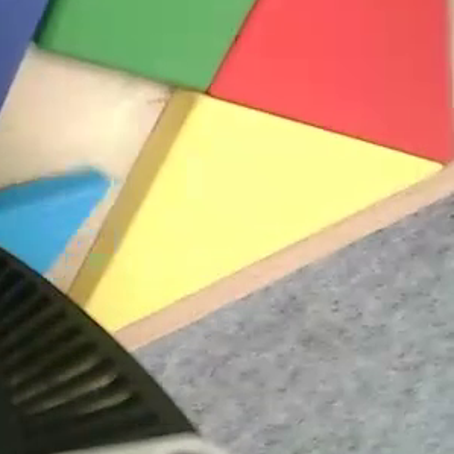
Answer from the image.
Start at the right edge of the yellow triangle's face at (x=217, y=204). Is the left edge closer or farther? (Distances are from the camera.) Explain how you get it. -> Normal (right, down, forward): x=0.50, y=0.57, z=-0.65
Result: Closer
